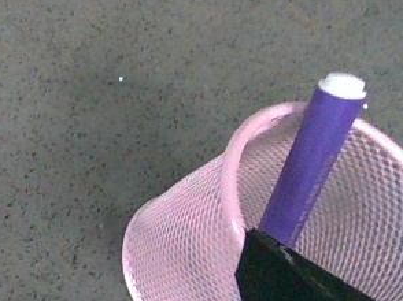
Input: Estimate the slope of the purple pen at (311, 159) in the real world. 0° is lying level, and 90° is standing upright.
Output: 56 degrees
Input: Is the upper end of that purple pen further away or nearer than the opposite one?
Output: Nearer
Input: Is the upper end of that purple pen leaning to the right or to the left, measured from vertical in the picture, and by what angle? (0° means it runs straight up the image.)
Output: Right by 24 degrees
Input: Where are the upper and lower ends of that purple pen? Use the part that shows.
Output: (349, 74) and (274, 241)
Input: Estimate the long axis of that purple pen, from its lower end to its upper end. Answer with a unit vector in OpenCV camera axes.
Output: x=0.28, y=-0.88, z=-0.39
